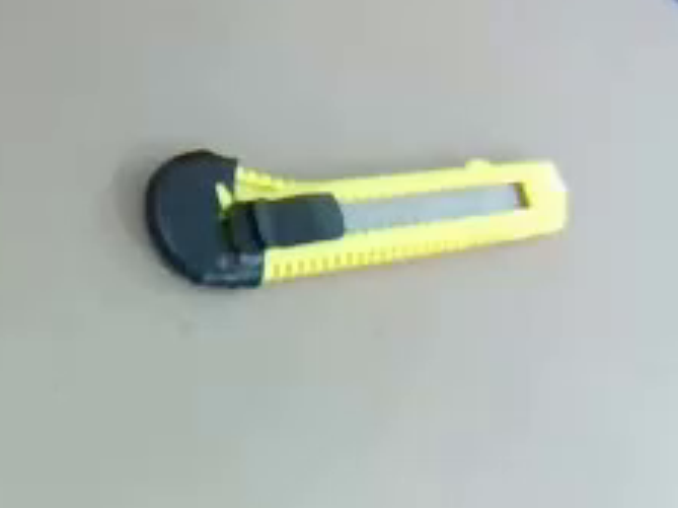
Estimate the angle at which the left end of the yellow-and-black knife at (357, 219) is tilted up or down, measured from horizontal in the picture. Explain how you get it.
Ends: left (148, 240); right (565, 202)
Result: Down by 5 deg

